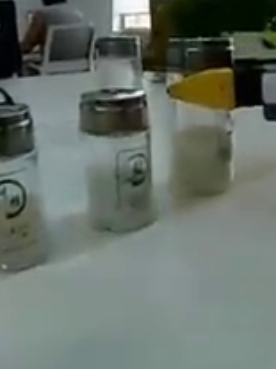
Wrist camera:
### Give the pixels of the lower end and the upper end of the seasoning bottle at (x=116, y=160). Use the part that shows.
(x=122, y=231) and (x=111, y=89)

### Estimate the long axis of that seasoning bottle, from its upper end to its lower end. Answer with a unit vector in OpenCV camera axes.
[0.06, 0.94, 0.34]

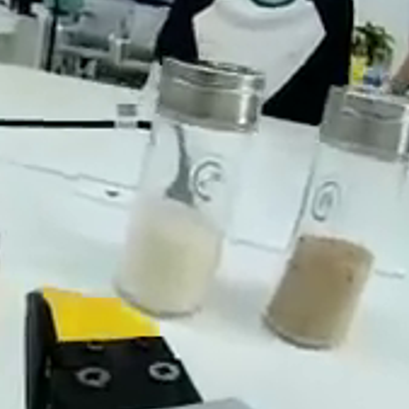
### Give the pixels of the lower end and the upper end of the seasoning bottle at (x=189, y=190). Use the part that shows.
(x=155, y=315) and (x=210, y=61)

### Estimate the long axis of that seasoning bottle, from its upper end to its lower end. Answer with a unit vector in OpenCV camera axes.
[-0.20, 0.93, 0.32]

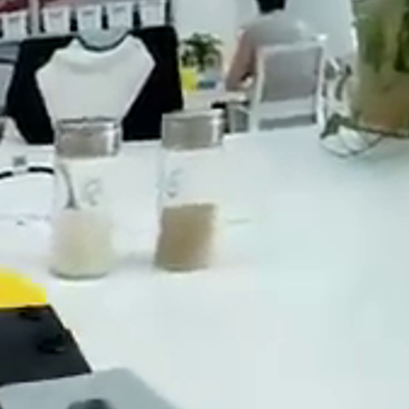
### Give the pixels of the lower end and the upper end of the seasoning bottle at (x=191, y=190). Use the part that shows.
(x=184, y=269) and (x=193, y=111)

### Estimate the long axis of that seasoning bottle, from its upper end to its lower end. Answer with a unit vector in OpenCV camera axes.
[-0.02, 0.97, 0.24]

